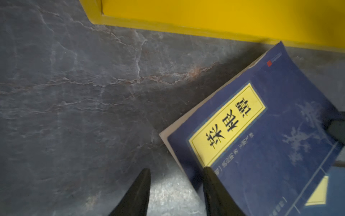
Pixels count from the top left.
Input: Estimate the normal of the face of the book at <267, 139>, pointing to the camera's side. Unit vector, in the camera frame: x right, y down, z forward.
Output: (0.24, -0.15, -0.96)
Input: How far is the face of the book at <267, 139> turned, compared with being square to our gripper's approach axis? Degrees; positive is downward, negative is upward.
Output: -36
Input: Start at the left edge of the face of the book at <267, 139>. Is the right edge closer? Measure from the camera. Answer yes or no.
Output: No
